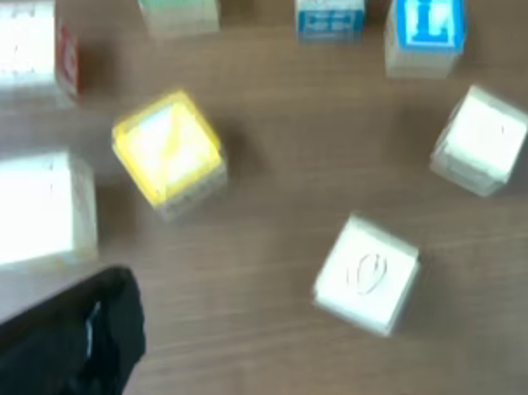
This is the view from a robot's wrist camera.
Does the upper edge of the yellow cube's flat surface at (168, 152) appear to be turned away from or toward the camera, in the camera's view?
away from the camera
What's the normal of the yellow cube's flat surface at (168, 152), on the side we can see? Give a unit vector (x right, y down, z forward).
x=-0.02, y=-0.15, z=-0.99
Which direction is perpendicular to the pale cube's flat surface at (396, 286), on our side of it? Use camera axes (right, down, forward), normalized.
x=-0.12, y=-0.19, z=-0.97
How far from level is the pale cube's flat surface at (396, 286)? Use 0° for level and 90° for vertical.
5°
